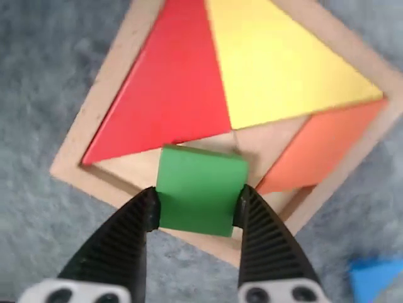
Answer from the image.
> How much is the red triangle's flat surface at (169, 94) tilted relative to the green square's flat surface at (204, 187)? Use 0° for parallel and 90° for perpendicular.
10°
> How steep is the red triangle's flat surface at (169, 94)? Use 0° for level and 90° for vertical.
1°
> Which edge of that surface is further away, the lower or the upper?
the lower edge
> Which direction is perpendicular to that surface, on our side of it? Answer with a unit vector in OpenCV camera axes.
[0.09, 0.33, -0.94]
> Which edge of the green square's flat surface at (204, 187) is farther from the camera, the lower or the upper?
the lower edge
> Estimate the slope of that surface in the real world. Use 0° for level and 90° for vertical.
11°
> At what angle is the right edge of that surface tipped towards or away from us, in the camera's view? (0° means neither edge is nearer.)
away from us by 7°
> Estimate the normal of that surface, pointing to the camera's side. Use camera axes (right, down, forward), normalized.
[0.10, 0.17, -0.98]
